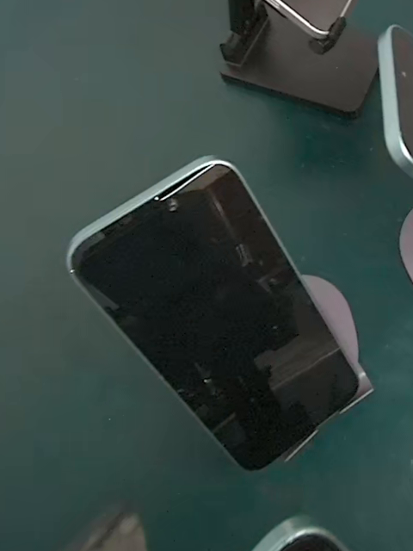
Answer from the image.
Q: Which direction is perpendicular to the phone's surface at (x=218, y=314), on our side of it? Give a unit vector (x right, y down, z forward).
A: [0.19, 0.45, -0.87]
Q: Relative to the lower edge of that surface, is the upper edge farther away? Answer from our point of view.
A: Nope
